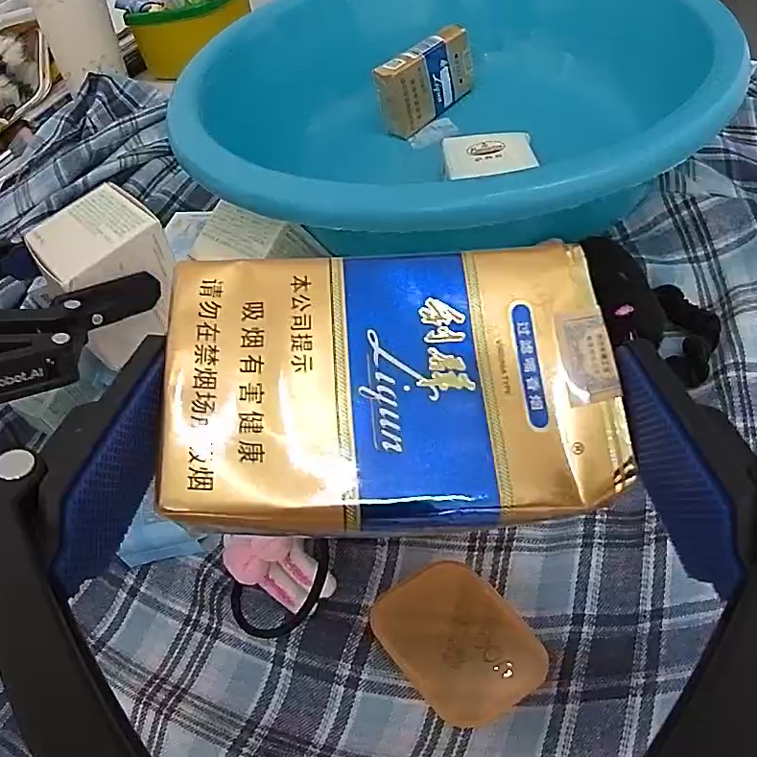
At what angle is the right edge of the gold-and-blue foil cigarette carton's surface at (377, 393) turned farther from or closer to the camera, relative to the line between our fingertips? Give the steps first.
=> Normal (right, down, forward): x=0.06, y=-0.32, z=-0.95
Line between the fingertips: x=1.00, y=0.01, z=-0.02
Result: farther by 4°
